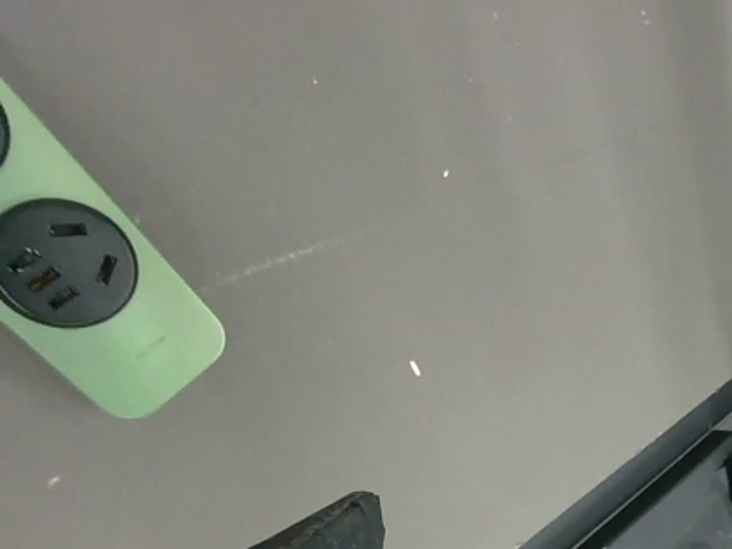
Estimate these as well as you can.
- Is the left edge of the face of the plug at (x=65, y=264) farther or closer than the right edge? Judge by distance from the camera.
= closer
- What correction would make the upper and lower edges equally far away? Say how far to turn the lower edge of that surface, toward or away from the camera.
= turn it away from the camera by 4°
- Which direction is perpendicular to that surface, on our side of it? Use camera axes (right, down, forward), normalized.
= (0.47, -0.06, -0.88)
